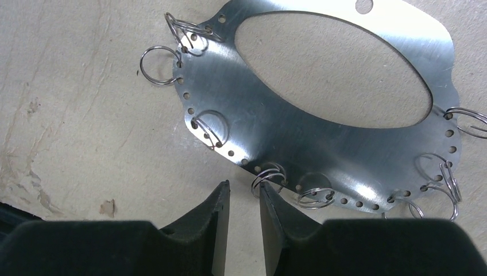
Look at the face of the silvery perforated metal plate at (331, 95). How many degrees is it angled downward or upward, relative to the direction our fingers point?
32 degrees up

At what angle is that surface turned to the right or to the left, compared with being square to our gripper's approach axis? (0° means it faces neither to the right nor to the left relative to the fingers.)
11 degrees left

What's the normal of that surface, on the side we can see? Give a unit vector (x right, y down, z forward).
(-0.18, 0.24, -0.96)

